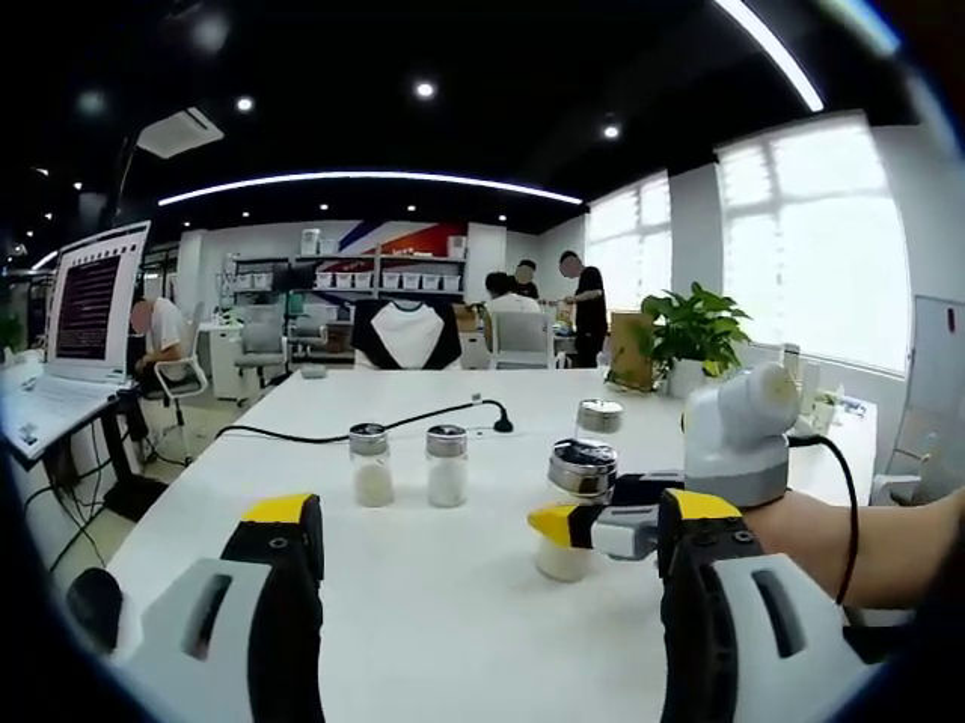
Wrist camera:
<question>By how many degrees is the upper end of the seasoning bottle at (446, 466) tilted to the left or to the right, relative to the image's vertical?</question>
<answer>1° to the left</answer>
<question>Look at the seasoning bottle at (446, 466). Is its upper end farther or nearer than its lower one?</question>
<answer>nearer</answer>
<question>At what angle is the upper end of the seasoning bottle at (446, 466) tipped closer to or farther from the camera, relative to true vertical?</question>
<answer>2° farther from the camera</answer>
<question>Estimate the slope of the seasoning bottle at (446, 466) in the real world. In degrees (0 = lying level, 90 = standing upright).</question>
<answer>88°</answer>
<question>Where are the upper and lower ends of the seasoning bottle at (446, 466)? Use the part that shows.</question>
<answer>(446, 425) and (447, 506)</answer>
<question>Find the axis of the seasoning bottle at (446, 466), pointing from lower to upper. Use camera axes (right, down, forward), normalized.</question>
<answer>(0.04, -0.99, -0.12)</answer>
